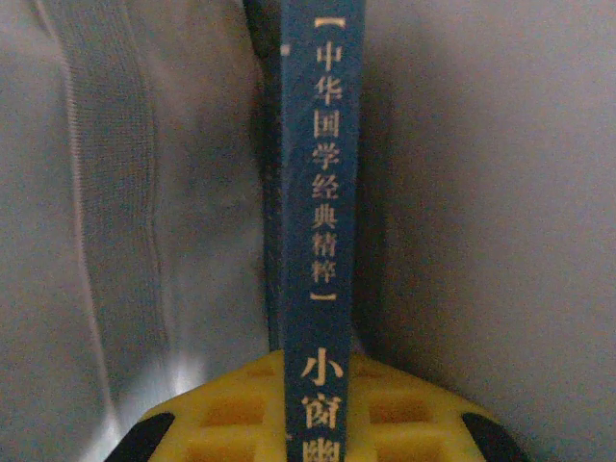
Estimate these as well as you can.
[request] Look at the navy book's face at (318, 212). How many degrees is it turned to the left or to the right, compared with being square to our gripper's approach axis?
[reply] 0°
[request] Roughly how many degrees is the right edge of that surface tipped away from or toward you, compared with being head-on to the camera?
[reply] away by 1°
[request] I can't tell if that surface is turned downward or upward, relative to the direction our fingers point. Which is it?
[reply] up
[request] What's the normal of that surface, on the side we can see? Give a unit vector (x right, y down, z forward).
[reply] (-0.01, 0.16, -0.99)
